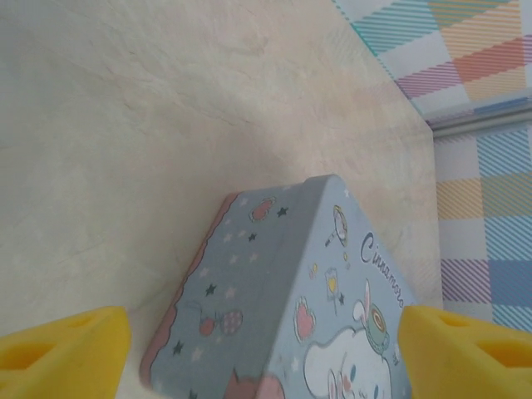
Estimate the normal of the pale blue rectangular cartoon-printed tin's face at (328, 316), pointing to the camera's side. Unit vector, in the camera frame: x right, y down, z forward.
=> x=0.77, y=-0.08, z=-0.64
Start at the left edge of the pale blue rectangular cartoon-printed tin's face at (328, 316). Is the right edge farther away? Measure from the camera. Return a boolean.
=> True
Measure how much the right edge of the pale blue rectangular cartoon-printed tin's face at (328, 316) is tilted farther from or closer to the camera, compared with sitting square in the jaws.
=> 49° farther from the camera.
